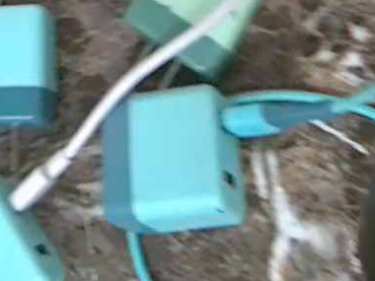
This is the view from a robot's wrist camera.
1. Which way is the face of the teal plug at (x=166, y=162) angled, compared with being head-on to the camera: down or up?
Up.
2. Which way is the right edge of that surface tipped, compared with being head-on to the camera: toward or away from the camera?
Toward.
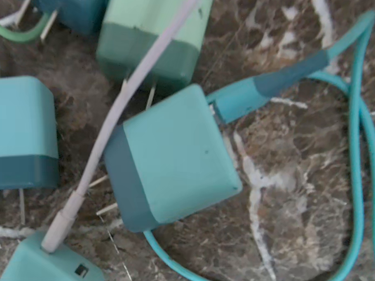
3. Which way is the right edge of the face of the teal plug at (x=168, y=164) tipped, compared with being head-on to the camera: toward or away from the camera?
Toward.
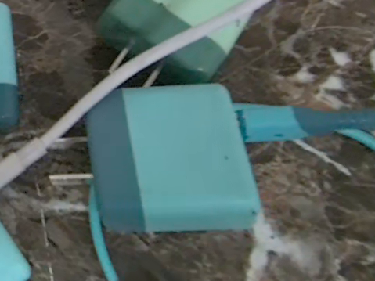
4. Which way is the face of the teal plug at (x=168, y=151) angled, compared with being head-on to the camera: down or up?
Up.
